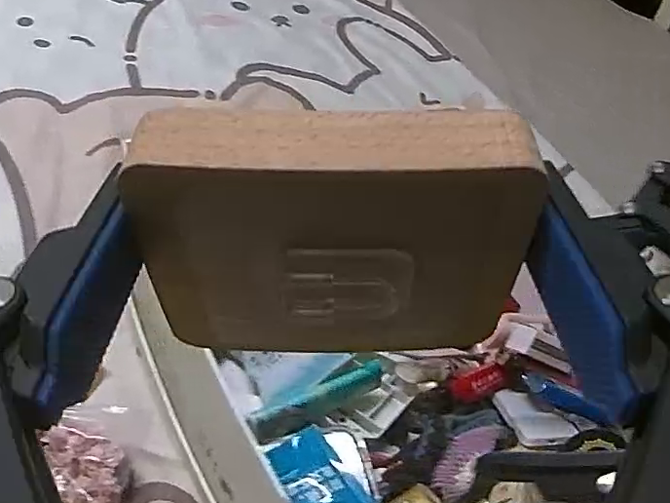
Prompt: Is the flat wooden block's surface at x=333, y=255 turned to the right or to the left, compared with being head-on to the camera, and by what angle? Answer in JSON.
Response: {"direction": "right", "degrees": 2}

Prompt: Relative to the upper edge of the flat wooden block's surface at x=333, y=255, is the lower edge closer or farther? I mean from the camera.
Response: farther

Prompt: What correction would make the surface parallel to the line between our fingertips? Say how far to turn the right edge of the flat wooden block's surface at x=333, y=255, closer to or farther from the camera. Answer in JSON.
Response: {"turn": "none", "degrees": 0}

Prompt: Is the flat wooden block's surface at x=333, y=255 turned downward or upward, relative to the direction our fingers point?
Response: down

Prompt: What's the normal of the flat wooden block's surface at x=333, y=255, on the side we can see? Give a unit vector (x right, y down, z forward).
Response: (0.02, 0.75, -0.67)

